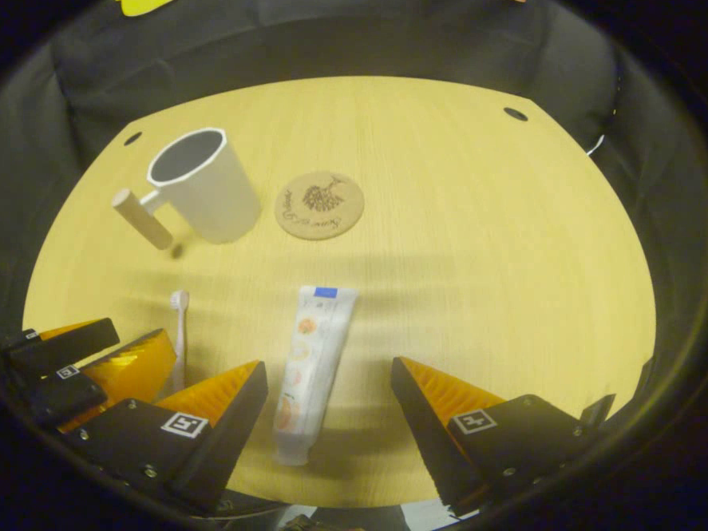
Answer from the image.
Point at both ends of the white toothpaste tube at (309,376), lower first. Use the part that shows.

(285,465) and (333,285)

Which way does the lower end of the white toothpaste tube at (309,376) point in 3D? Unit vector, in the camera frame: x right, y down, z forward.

[-0.17, 0.89, -0.42]

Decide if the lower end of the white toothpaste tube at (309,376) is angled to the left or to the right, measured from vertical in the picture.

to the left

